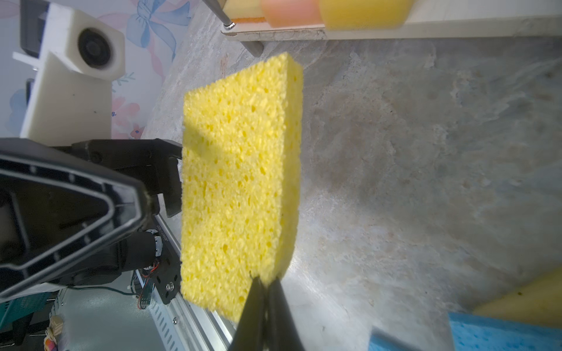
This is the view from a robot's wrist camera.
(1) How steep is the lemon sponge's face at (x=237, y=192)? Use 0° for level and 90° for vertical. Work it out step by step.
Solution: Normal (right, down, forward): (-0.54, 0.01, -0.84)
Up: (-0.47, -0.18, -0.86)
Result: 12°
